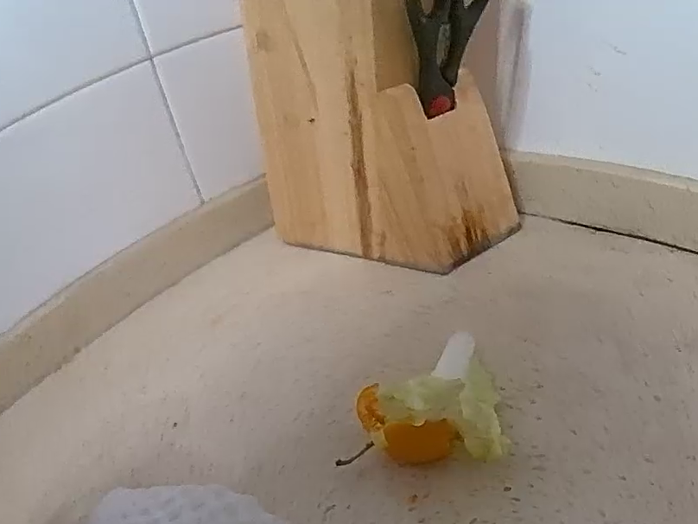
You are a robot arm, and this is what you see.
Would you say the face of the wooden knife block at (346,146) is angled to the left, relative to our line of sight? Yes
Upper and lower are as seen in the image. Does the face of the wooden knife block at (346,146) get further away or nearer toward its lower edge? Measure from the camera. Further away
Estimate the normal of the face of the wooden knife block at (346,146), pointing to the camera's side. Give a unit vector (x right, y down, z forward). [-0.71, 0.43, -0.56]
